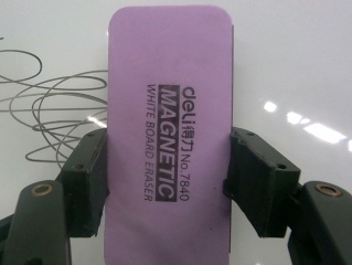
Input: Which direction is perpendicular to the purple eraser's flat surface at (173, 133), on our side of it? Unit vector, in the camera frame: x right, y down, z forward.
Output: x=0.11, y=0.06, z=-0.99
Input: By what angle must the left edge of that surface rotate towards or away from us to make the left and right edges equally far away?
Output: Turn it away from us by 6 degrees.
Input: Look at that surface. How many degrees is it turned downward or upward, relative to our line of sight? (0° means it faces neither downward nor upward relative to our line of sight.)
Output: Downward by 4 degrees.
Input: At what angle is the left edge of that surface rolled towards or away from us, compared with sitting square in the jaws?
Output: Away from us by 1 degree.
